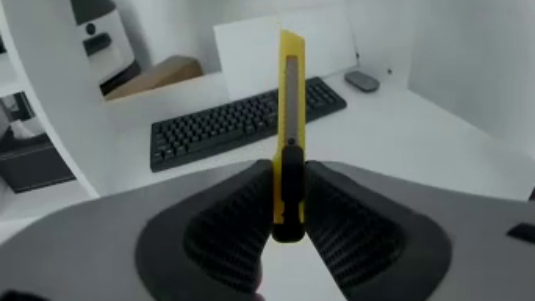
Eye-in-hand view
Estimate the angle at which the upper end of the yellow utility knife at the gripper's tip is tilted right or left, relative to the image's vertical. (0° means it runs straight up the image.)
1° right

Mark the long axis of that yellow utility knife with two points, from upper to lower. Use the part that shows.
column 292, row 30 and column 288, row 242

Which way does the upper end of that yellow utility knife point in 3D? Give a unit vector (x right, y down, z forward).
[0.04, -1.00, -0.03]

